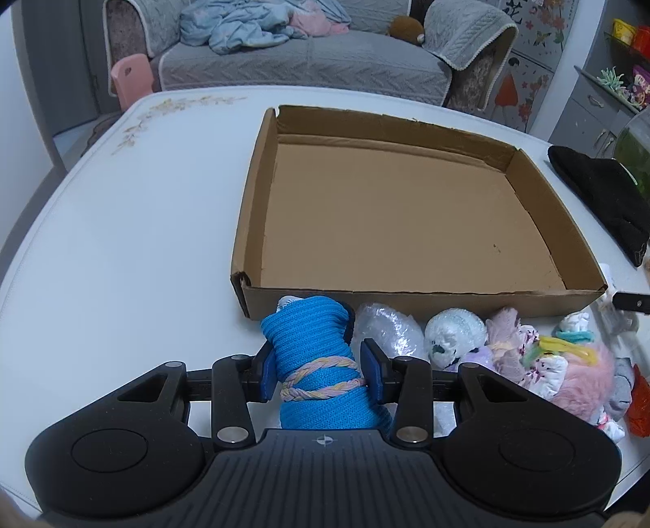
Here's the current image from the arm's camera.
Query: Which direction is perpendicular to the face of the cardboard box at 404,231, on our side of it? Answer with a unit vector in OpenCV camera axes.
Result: x=0.08, y=-0.59, z=-0.80
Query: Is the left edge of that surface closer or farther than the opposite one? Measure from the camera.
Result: Closer
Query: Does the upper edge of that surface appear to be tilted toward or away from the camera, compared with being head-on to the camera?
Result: Away
